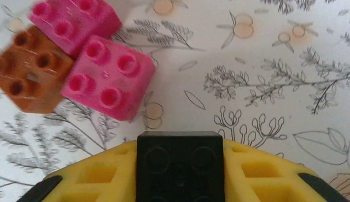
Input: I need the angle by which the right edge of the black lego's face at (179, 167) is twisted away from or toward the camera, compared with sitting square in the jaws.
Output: Toward by 1°
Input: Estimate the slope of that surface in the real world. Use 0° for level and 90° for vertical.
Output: 3°
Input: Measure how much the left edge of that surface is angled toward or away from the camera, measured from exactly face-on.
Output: 0°
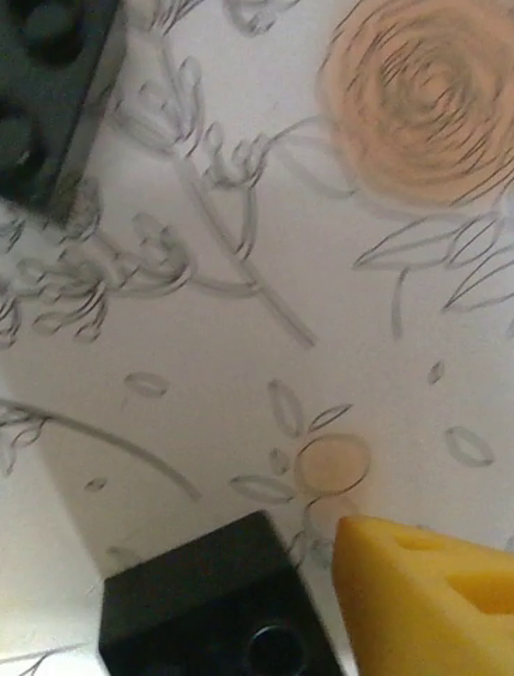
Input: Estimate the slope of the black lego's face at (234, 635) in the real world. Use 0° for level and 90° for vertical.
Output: 3°
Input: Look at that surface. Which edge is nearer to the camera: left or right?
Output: Left
